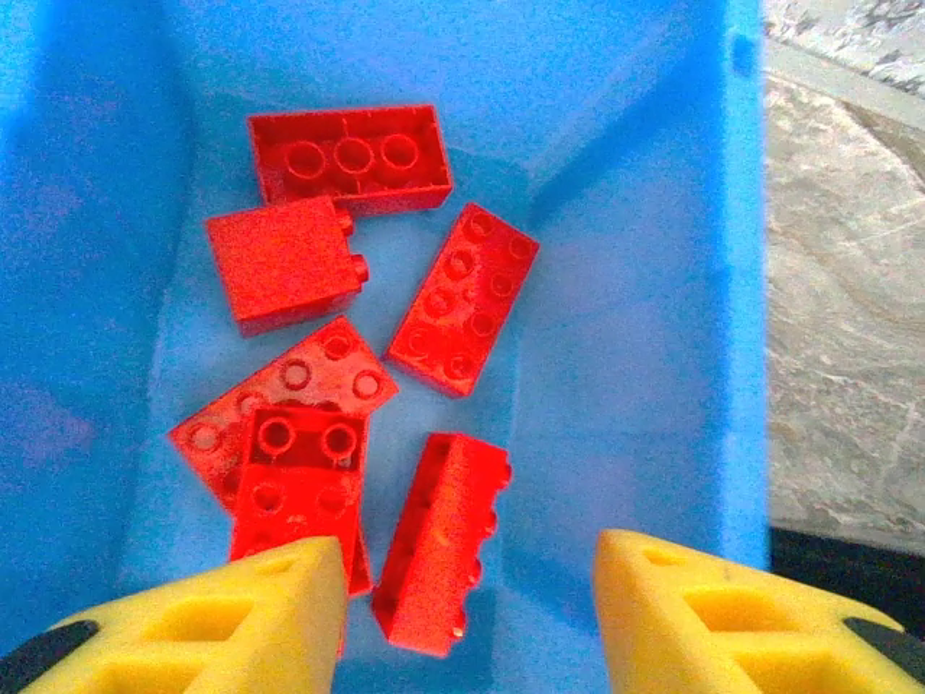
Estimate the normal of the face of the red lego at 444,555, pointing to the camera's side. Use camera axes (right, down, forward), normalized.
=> [0.31, -0.15, -0.94]
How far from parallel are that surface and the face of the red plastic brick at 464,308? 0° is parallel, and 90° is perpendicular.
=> 3°.
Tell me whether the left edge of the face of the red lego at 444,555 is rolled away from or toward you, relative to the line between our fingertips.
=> Toward.
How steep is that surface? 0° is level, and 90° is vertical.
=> 0°.
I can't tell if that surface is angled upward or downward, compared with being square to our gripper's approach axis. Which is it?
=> Up.
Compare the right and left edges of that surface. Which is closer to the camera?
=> Left.
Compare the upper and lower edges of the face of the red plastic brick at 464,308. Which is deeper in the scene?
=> Upper.
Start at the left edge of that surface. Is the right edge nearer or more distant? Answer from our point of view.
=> More distant.
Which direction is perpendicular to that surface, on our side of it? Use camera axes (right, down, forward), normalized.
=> [0.25, -0.14, -0.96]
